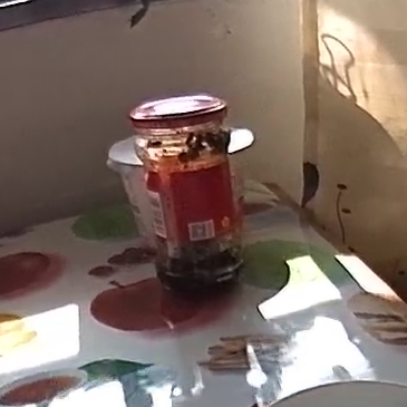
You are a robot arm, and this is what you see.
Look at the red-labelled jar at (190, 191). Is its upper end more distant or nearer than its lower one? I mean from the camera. Nearer
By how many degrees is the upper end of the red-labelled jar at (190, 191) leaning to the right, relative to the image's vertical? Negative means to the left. -8
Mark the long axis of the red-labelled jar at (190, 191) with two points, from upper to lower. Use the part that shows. (175, 95) and (204, 288)
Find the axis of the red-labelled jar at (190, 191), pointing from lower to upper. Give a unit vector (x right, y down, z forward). [-0.12, -0.94, -0.33]
